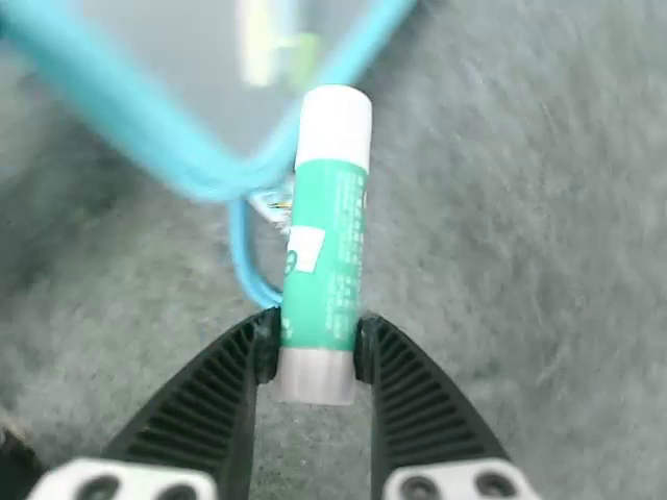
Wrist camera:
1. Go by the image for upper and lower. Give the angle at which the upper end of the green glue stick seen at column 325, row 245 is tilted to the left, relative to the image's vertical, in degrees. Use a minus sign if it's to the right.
-5
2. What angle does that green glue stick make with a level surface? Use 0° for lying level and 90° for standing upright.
20 deg
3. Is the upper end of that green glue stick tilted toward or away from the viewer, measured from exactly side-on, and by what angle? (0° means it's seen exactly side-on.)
away from the viewer by 17 deg
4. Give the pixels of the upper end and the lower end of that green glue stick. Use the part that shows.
column 339, row 85 and column 310, row 403
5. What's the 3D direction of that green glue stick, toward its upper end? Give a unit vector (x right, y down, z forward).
[0.08, -0.96, 0.25]
